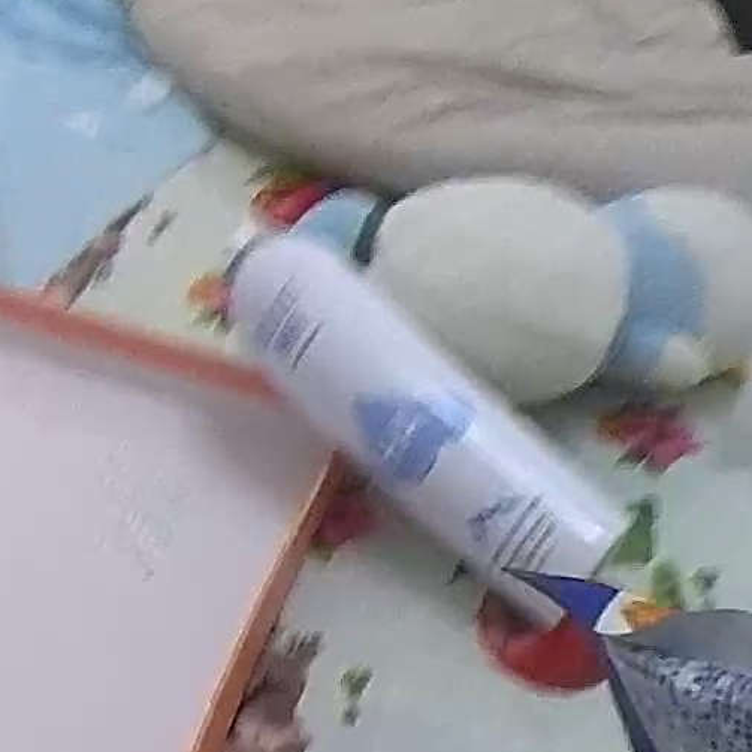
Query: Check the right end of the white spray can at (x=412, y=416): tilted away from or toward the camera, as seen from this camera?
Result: Toward.
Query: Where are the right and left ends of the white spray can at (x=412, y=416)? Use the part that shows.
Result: (x=588, y=578) and (x=248, y=247)
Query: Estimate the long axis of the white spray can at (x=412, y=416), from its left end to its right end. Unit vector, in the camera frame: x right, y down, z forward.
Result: x=0.70, y=0.64, z=-0.32
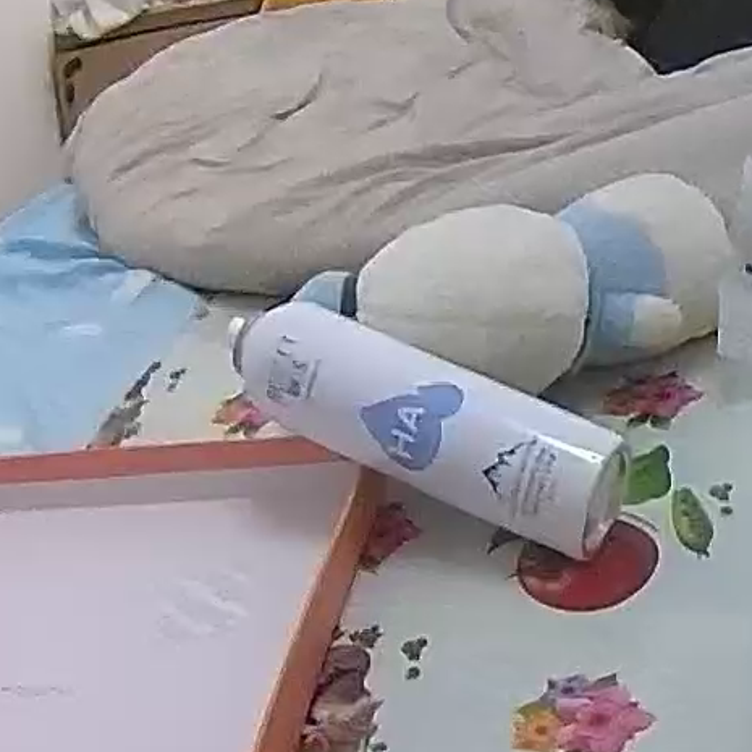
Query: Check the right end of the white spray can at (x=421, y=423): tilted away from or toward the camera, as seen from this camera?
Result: Toward.
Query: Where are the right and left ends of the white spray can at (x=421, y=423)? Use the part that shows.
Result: (x=618, y=513) and (x=231, y=329)
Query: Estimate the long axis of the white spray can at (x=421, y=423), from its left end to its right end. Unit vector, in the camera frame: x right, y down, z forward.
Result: x=0.81, y=0.36, z=-0.46
